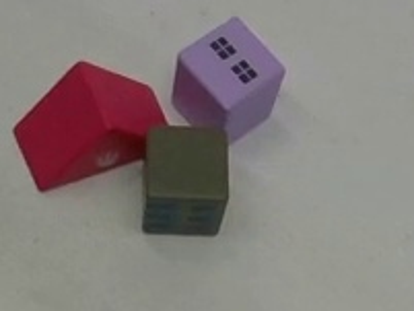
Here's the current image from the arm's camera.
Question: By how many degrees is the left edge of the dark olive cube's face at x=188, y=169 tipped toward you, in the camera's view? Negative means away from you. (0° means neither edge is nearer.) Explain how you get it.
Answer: Normal (right, down, forward): [0.11, -0.50, -0.86]
Result: 6

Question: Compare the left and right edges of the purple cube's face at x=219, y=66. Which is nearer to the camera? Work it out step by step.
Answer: Normal (right, down, forward): [0.10, -0.53, -0.84]
Result: The left edge

